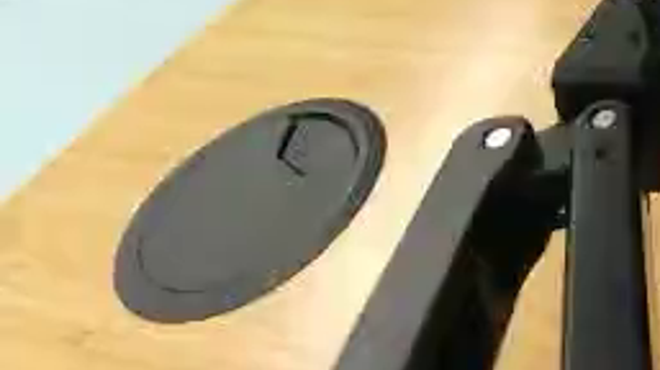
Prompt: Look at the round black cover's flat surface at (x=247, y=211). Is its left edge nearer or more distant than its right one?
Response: More distant.

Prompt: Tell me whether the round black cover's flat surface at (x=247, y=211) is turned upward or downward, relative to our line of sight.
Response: Up.

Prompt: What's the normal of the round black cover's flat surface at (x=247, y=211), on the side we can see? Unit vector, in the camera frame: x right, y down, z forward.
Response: [-0.46, -0.56, -0.69]

